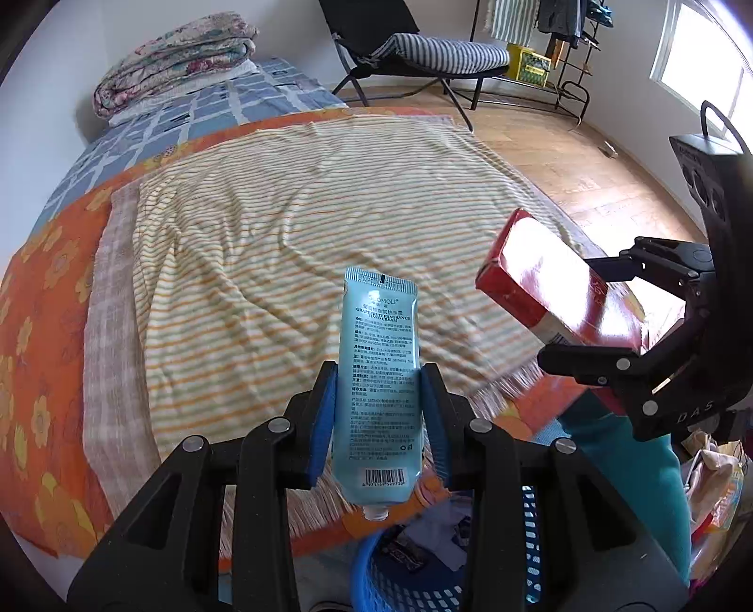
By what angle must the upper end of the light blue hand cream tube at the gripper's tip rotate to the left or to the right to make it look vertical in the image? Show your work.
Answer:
Ends: upper (380, 267); lower (376, 520)
Result: Turn it 1° to the left
